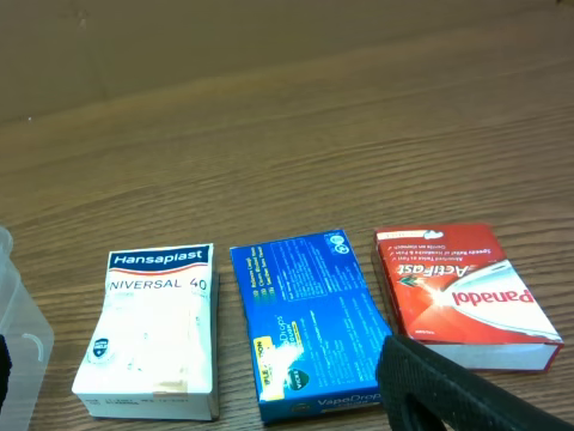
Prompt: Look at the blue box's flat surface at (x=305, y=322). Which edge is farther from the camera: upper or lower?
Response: Upper.

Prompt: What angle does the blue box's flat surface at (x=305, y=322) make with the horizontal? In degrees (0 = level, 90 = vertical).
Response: 2°.

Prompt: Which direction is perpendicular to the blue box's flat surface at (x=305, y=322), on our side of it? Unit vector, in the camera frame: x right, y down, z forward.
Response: [-0.06, -0.73, -0.69]

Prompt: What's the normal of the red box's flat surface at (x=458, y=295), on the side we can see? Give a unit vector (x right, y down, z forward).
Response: [0.00, -0.72, -0.69]

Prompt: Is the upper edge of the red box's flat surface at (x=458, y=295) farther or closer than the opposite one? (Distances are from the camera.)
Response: Farther.

